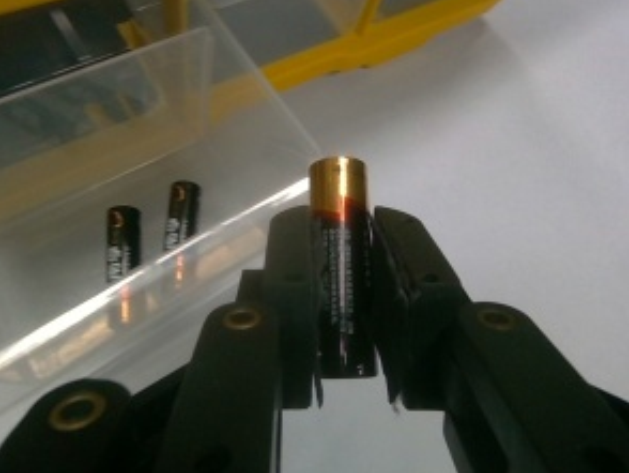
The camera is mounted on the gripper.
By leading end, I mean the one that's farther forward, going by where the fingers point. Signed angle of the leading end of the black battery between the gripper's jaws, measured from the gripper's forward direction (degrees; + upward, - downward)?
63
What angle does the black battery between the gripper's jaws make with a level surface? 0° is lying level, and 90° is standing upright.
13°
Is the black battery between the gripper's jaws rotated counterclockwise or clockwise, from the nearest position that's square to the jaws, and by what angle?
1° CCW
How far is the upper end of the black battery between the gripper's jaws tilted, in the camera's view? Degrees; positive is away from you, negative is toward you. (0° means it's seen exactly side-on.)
4
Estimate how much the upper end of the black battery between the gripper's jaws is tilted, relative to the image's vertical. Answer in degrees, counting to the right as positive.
-2
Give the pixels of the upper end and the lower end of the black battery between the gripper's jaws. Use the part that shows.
<339, 156> and <346, 378>
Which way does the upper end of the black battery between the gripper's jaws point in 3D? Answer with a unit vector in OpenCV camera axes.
[-0.02, -0.99, 0.13]
